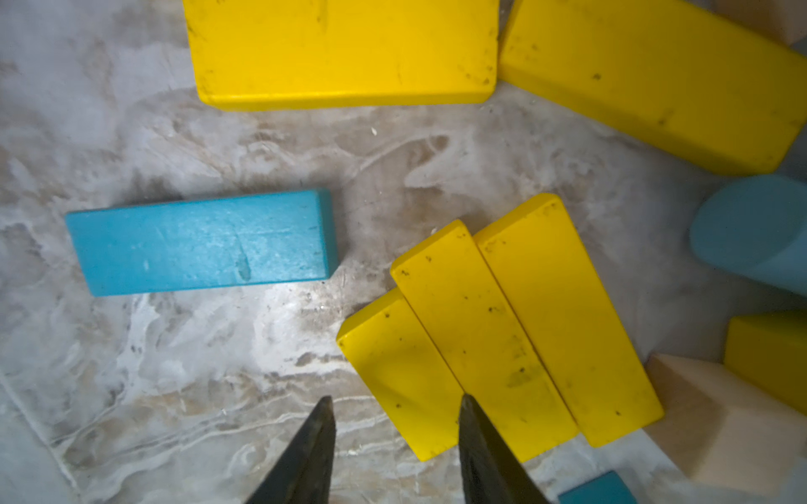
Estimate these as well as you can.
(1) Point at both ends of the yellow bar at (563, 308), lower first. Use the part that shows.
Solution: (628, 441) and (514, 207)
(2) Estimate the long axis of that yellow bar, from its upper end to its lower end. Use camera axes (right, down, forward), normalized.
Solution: (0.52, 0.83, 0.19)
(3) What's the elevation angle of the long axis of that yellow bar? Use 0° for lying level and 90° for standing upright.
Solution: 0 degrees.
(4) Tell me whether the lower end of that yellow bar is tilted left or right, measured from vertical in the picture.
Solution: Right.
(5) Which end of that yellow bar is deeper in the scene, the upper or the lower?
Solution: Lower.
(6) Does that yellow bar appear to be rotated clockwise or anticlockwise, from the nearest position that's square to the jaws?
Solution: Anticlockwise.
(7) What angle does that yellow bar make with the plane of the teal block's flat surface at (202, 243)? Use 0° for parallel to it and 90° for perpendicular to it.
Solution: 0 degrees.
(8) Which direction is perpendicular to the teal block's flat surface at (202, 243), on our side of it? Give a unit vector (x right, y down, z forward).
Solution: (-0.02, 0.24, -0.97)
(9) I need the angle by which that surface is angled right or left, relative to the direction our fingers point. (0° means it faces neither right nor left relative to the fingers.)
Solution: 2 degrees left.
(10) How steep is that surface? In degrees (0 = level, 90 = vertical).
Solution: 0 degrees.
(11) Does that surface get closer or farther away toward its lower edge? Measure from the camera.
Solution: Farther away.
